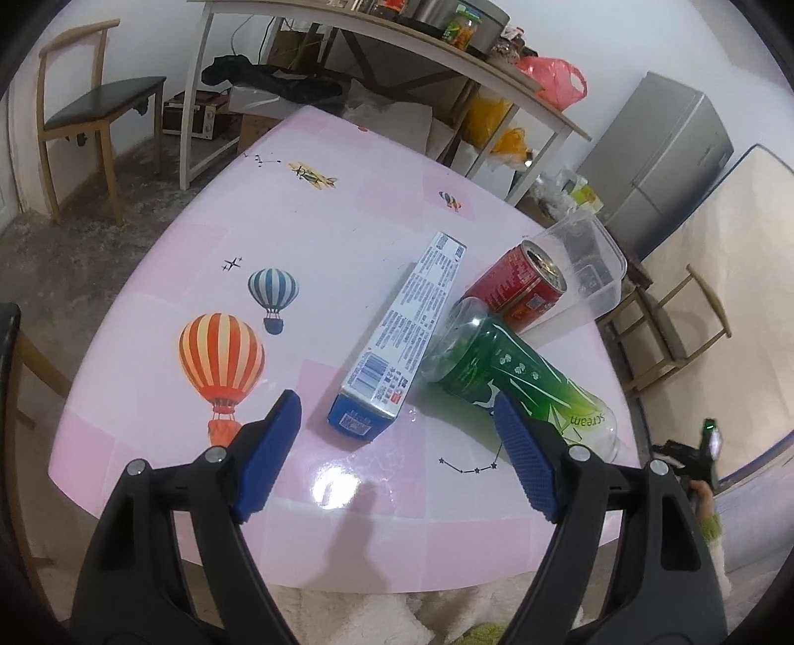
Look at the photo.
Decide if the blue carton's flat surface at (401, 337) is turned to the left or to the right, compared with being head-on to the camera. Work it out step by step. Normal (right, down, forward): x=0.39, y=-0.58, z=-0.72
Result: to the right
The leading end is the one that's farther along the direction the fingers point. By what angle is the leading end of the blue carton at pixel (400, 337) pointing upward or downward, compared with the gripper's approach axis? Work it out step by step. Ends: upper (452, 237); lower (348, 436)
Axis, lower to upper (right, down, forward): x=0.36, y=-0.64, z=0.69
Fingers: x=-0.01, y=-0.28, z=0.96
Result: upward by 27°
